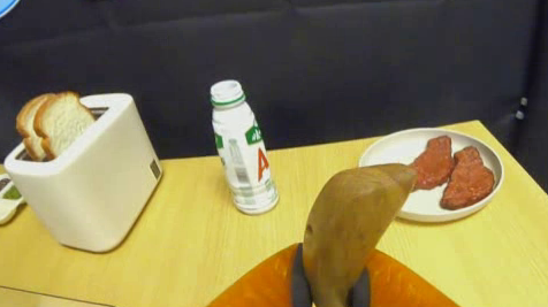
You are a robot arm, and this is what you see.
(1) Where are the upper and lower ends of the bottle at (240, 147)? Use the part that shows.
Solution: (223, 80) and (261, 214)
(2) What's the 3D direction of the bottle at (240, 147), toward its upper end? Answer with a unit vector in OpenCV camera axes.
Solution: (-0.19, -0.88, -0.44)
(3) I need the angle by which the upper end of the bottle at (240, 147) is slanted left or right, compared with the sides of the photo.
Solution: left by 16 degrees
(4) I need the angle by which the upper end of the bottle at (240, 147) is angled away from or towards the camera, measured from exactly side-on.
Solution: towards by 25 degrees
